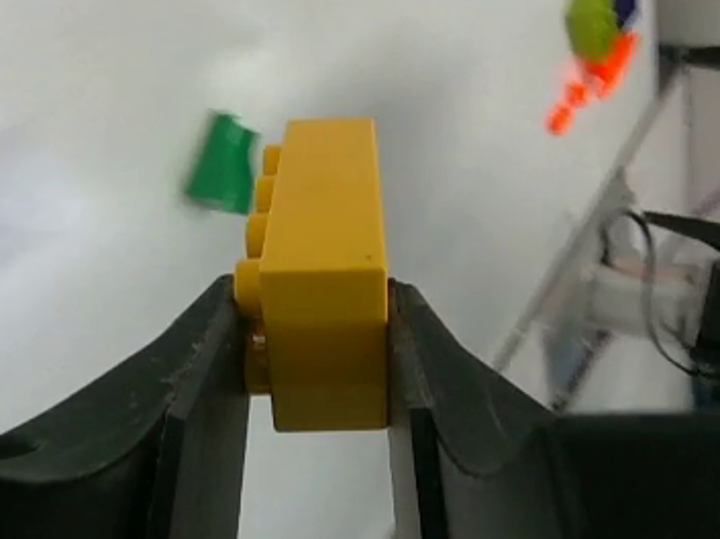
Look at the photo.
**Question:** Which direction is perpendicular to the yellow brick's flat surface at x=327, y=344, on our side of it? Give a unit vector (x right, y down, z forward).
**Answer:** x=0.04, y=0.51, z=-0.86

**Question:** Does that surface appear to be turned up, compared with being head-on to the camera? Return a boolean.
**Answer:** False

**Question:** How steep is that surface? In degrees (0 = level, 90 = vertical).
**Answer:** 54 deg.

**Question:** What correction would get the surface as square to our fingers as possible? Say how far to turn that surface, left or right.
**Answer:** Turn it left by 2 deg.

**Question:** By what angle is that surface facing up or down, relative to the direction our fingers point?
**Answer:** Up by 24 deg.

